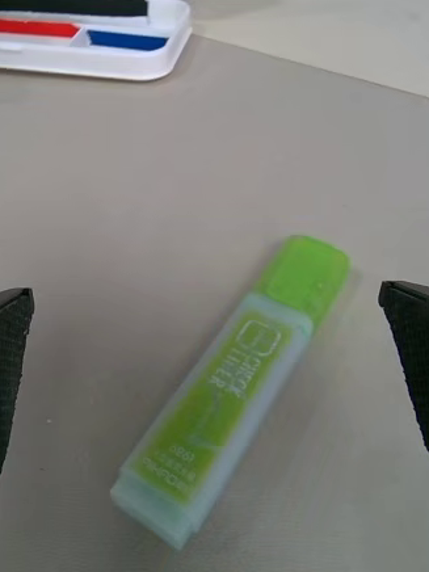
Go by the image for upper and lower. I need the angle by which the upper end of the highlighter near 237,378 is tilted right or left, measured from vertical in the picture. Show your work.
Ends: upper 323,240; lower 143,526
Result: right by 32 degrees

